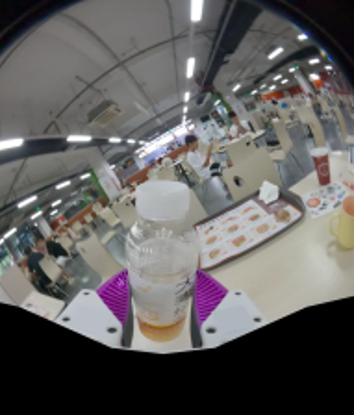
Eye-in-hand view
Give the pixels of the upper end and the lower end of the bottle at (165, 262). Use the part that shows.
(167, 180) and (162, 341)
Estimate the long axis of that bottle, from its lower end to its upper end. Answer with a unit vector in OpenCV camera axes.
x=0.04, y=-0.98, z=-0.22
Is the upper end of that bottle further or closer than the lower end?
closer
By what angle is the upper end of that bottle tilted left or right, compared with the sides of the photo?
right by 2 degrees
